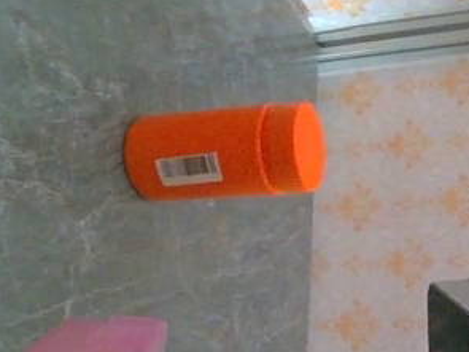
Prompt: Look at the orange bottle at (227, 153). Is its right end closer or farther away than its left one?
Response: Closer.

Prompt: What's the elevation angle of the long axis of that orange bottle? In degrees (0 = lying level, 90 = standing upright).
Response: 88 degrees.

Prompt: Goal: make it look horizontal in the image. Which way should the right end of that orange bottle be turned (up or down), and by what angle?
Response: Turn it down by 5 degrees.

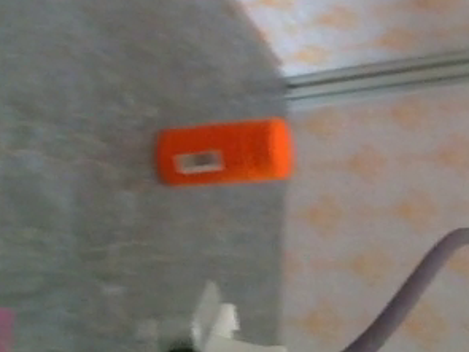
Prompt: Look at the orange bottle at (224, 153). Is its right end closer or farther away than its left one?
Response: Closer.

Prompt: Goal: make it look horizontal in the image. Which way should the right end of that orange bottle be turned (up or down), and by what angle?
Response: Turn it down by 5 degrees.

